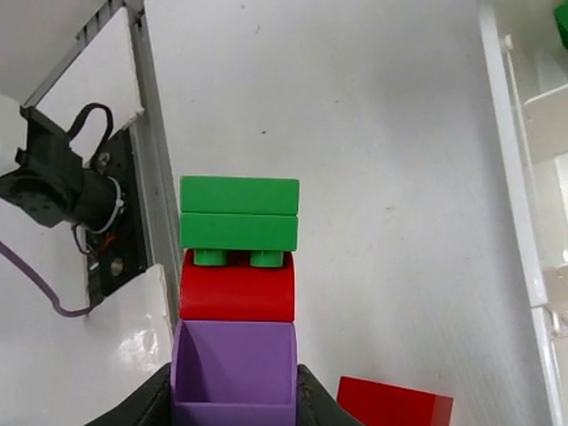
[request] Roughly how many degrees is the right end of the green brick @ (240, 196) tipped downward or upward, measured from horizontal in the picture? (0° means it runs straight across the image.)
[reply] Downward by 2°
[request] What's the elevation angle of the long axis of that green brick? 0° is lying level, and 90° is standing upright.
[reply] 39°
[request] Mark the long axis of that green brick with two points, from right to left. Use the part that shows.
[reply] (299, 198) and (180, 193)
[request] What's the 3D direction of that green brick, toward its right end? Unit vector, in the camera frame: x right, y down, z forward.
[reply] [1.00, 0.04, 0.04]
